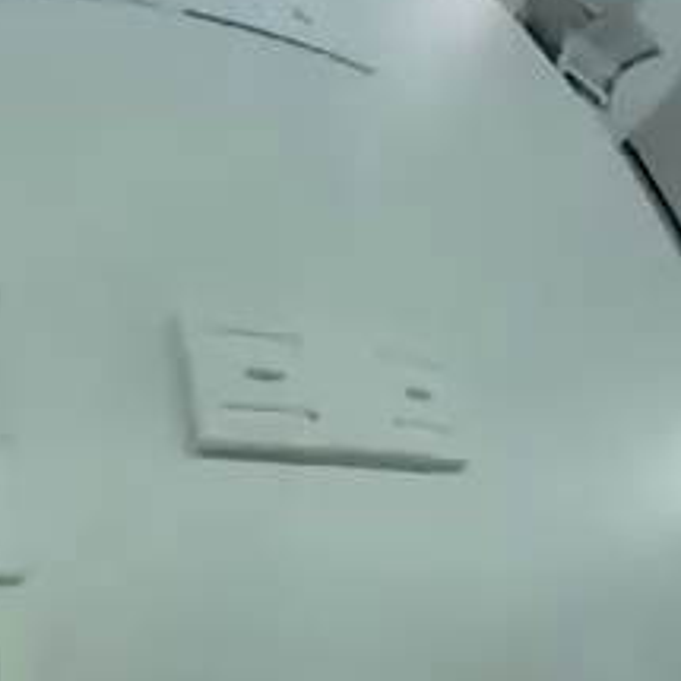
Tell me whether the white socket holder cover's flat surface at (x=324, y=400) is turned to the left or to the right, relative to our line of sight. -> To the right
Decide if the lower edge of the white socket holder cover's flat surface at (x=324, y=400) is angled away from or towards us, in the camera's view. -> Towards us
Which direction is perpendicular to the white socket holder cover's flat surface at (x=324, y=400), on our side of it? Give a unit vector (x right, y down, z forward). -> [0.57, -0.53, -0.63]
